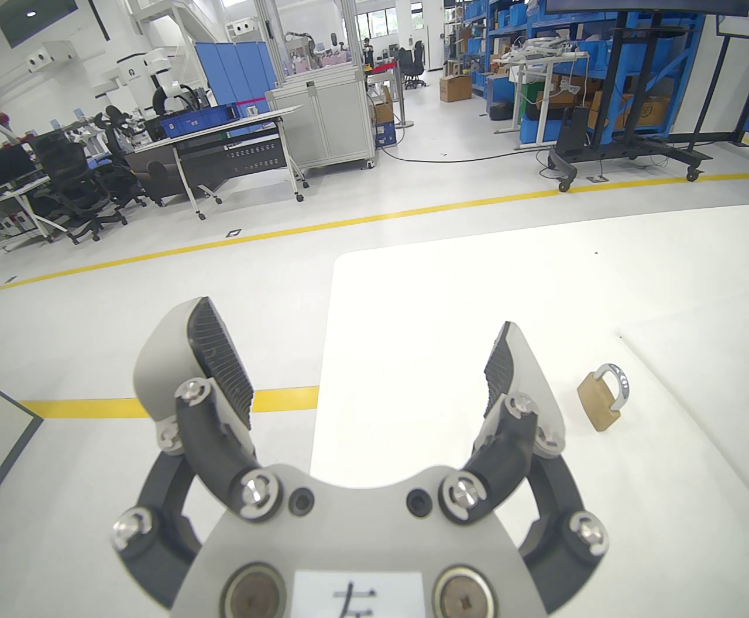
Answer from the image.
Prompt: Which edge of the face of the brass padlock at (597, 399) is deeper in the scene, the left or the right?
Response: Left.

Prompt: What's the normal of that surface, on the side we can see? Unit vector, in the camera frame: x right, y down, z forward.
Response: (-1.00, 0.02, 0.03)

